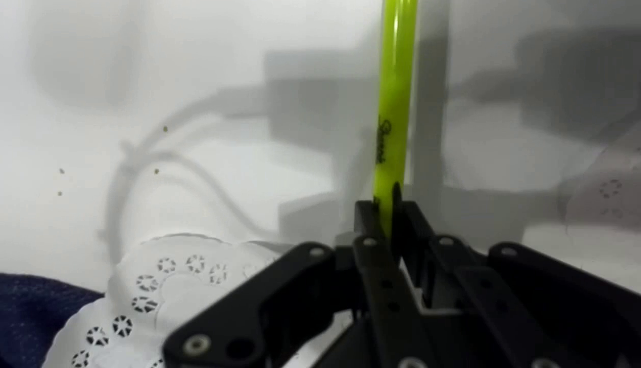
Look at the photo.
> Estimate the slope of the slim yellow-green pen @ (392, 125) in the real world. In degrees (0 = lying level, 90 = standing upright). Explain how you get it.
Ends: upper (404, 0); lower (381, 238)
Axis, lower to upper (right, down, forward): (0.03, -0.95, -0.31)
Up: (-0.06, 0.41, -0.91)
Result: 6°
